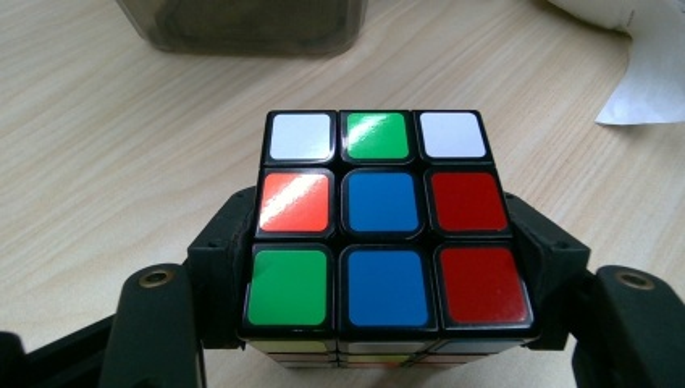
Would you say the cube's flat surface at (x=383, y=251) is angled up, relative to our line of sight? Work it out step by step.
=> Normal (right, down, forward): [-0.03, -0.51, -0.86]
Result: yes
